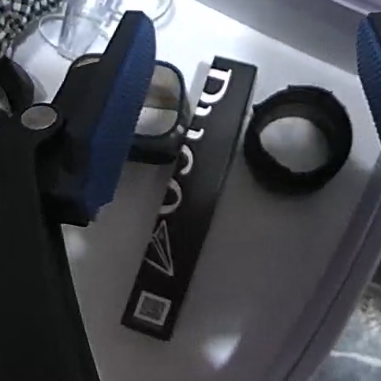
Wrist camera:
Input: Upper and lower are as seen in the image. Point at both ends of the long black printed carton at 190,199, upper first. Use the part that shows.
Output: 236,60 and 143,334
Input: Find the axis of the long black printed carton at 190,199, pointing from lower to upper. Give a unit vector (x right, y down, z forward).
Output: x=0.31, y=-0.95, z=0.08
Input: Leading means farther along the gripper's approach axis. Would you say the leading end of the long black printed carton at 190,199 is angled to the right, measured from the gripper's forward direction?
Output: Yes.
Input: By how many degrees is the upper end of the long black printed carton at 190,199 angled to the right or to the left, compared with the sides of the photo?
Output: Right by 19°.
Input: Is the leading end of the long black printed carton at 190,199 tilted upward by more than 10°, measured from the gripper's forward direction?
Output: Yes.
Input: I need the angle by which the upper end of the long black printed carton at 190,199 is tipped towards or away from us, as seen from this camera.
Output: Away by 4°.
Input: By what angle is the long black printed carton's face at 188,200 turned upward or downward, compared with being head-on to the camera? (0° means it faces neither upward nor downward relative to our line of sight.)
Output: Up by 6°.
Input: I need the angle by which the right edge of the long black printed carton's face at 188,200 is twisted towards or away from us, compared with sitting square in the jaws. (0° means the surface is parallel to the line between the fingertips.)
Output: Towards by 1°.
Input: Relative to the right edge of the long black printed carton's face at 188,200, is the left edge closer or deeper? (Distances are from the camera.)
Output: Deeper.
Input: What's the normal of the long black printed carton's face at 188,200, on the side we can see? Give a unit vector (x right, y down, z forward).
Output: x=-0.14, y=-0.12, z=-0.98
